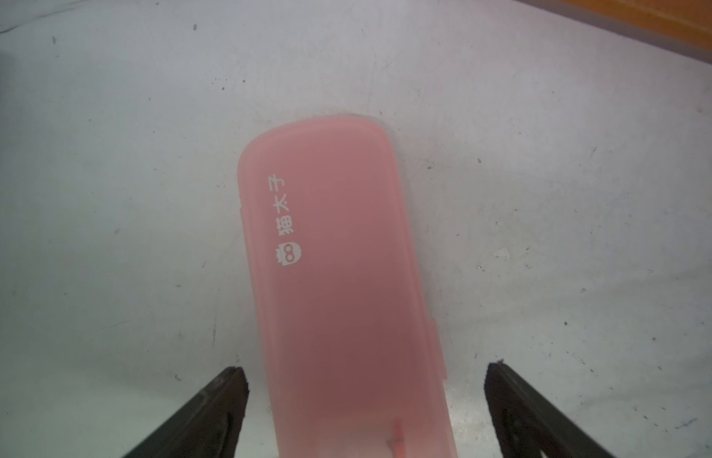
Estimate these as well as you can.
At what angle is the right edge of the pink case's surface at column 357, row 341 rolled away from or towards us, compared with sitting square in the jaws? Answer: 3 deg away from us.
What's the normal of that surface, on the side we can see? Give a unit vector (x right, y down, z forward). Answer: (0.05, -0.07, -1.00)
